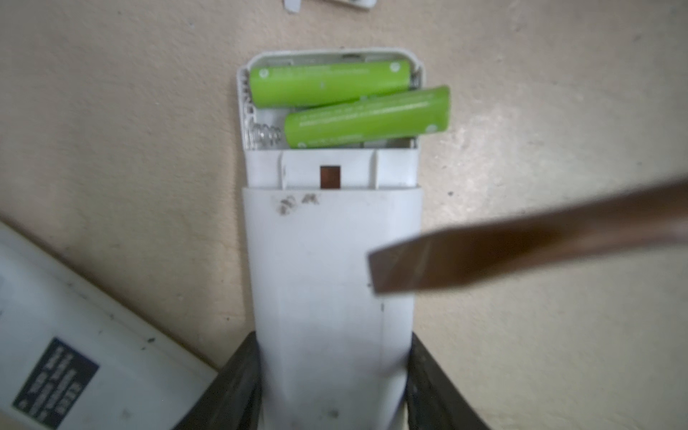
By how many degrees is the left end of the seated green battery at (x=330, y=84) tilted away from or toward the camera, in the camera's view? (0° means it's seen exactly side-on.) 2 degrees away from the camera
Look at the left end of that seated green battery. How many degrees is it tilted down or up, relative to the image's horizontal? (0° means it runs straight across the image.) 6 degrees down
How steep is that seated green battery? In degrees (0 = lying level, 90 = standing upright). 1 degree
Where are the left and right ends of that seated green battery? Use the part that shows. (x=250, y=92) and (x=411, y=76)
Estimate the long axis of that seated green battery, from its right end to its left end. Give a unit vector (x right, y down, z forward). (-1.00, 0.07, 0.01)
